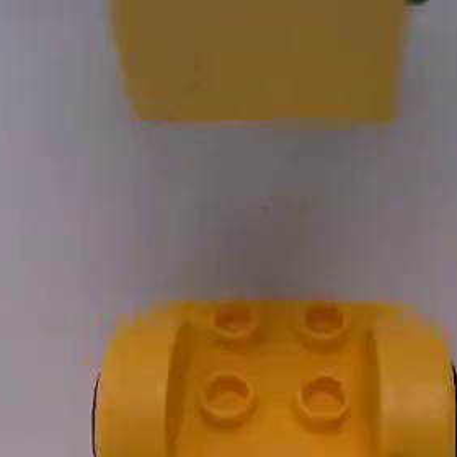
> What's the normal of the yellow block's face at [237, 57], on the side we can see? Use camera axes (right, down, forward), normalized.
x=-0.07, y=0.59, z=-0.80
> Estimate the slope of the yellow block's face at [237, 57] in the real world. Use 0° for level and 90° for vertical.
83°
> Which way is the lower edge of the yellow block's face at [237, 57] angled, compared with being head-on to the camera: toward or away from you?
Away
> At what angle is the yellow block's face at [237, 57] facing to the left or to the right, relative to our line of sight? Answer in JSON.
{"direction": "left", "degrees": 4}
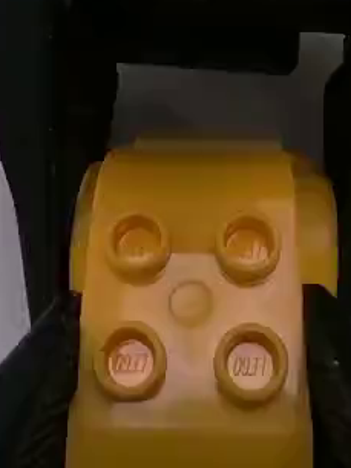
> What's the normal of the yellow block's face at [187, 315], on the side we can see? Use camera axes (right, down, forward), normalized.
x=-0.07, y=-0.27, z=-0.96
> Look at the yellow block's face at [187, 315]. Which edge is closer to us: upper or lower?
Lower
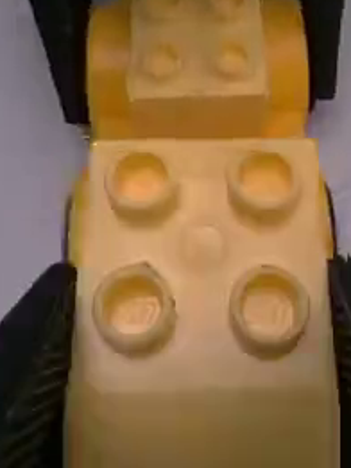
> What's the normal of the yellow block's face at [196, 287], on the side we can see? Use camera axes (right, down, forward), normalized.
x=-0.07, y=-0.34, z=-0.94
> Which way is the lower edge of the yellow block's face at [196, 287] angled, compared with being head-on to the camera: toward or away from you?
Toward
